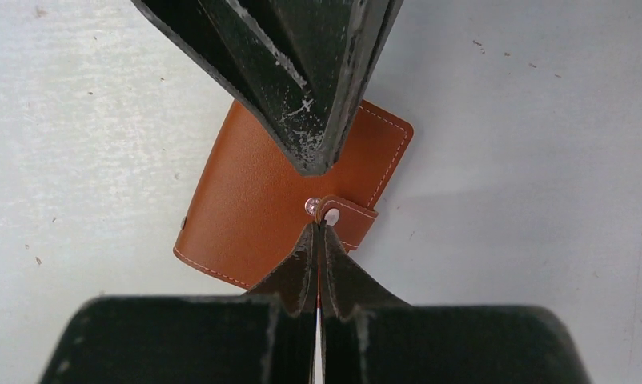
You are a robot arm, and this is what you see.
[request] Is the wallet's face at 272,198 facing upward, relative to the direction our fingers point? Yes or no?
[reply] yes
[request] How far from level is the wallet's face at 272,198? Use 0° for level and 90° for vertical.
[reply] 1 deg
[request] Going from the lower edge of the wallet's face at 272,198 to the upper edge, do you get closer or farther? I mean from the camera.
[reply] closer
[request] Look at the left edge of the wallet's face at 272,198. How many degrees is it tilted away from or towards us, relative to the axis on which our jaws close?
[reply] towards by 5 deg
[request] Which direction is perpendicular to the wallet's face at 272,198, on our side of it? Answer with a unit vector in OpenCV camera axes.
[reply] x=0.09, y=0.25, z=-0.96
